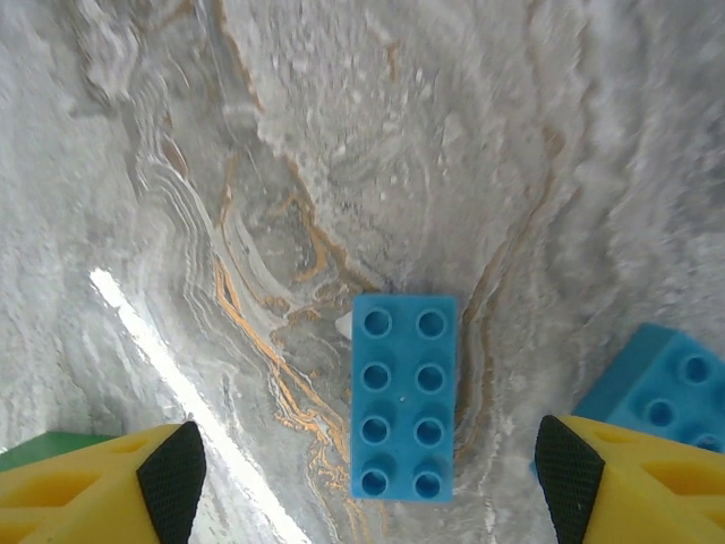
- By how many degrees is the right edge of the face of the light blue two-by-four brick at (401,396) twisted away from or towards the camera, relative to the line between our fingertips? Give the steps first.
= Normal (right, down, forward): x=-0.08, y=0.02, z=-1.00
Line between the fingertips: x=1.00, y=-0.02, z=-0.01
Result: towards by 4°
